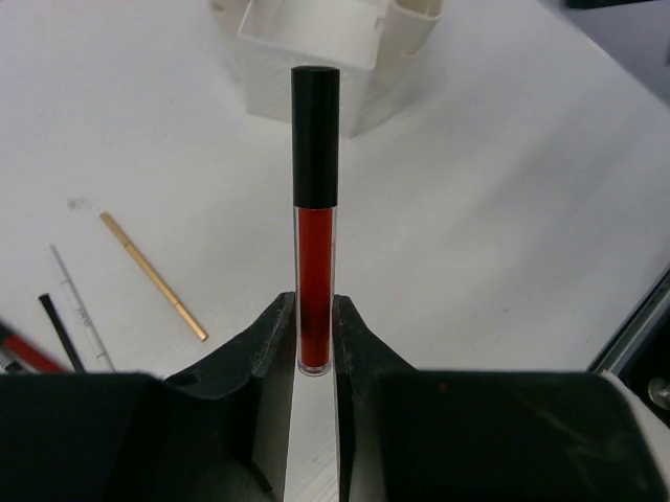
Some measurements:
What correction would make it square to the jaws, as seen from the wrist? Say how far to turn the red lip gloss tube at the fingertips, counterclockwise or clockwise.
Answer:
Turn it counterclockwise by 2°
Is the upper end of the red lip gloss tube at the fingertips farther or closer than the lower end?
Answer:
Closer
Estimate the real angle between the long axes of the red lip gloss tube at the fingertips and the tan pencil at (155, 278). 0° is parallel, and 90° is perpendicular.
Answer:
56°
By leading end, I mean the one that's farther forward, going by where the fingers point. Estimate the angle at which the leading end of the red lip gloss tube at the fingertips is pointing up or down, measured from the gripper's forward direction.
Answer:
Up by 66°
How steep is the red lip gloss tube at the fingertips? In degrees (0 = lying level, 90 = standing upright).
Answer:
45°
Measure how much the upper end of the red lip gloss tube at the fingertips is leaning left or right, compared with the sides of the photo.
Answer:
Right by 1°
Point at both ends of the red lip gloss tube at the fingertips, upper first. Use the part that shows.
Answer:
(317, 66) and (313, 375)
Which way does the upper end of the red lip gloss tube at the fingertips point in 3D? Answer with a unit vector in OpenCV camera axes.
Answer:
x=0.03, y=-0.90, z=-0.43
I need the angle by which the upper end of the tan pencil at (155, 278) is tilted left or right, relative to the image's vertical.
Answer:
Left by 39°
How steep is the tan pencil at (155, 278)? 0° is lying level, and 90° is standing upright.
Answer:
0°
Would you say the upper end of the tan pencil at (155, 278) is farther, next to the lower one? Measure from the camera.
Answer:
Yes
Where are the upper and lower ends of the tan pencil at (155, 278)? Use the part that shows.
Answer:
(102, 213) and (206, 339)
